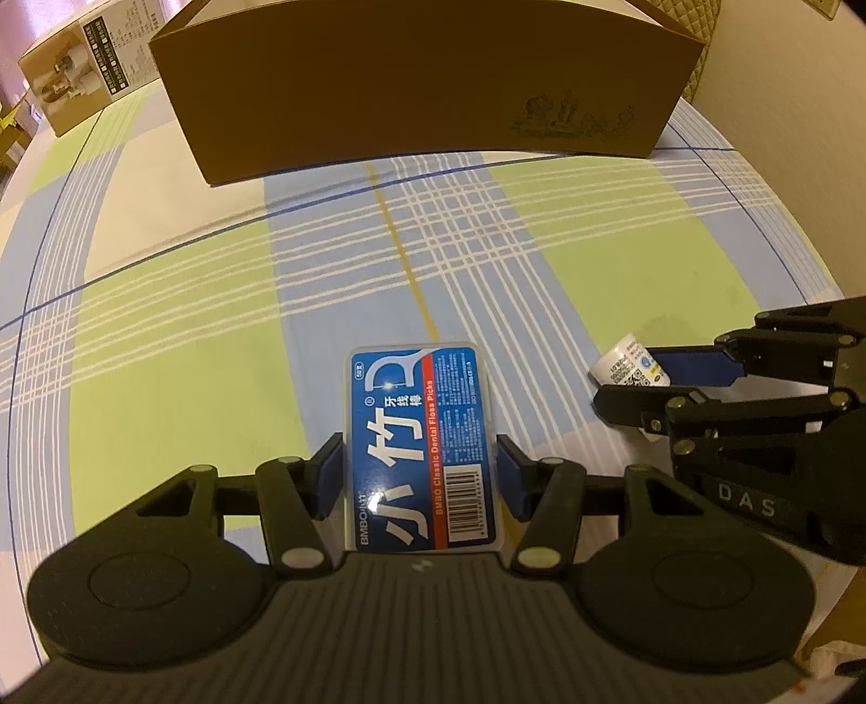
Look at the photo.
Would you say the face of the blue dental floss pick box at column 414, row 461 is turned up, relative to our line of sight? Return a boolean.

True

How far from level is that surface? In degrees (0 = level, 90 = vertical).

3°.

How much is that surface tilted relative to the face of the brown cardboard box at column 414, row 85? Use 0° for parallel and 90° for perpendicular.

87°.

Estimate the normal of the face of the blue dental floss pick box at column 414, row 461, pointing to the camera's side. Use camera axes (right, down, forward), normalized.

x=0.03, y=-0.44, z=-0.90

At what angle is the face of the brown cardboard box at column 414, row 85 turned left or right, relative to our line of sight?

Right by 9°.

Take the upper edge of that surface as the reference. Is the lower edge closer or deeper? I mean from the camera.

Deeper.

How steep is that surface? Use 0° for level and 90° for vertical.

90°.

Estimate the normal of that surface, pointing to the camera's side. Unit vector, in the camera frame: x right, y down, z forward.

x=0.16, y=0.91, z=-0.38

